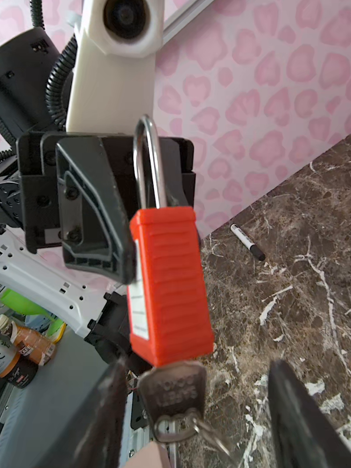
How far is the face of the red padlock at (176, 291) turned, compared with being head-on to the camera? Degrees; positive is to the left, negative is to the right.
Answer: -13
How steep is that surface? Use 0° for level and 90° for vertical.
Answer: 67°
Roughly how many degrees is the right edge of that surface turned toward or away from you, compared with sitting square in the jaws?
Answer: away by 16°
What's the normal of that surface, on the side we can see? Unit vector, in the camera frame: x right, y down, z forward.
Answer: [0.23, -0.17, -0.96]
